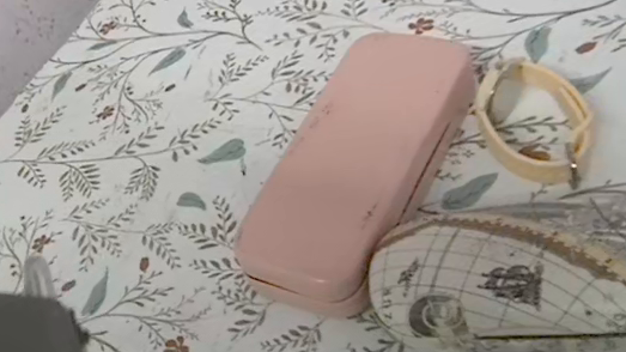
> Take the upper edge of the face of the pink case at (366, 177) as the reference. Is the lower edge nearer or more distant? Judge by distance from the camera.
nearer
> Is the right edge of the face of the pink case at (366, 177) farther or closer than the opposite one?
closer
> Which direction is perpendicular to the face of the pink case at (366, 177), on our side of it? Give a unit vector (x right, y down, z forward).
x=-0.23, y=-0.66, z=-0.72
